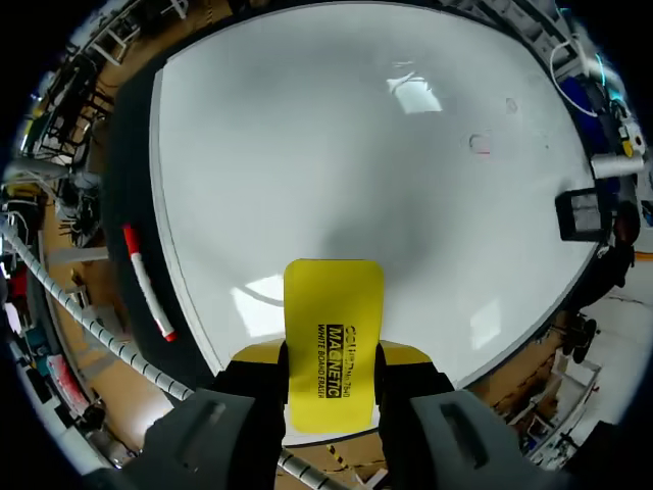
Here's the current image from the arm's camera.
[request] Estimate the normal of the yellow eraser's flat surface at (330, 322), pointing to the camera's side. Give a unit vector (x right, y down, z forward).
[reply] [-0.01, -0.11, -0.99]
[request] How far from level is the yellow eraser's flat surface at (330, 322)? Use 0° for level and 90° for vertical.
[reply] 8°
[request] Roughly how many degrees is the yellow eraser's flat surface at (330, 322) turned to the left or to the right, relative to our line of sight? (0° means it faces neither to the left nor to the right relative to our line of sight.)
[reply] 1° to the right
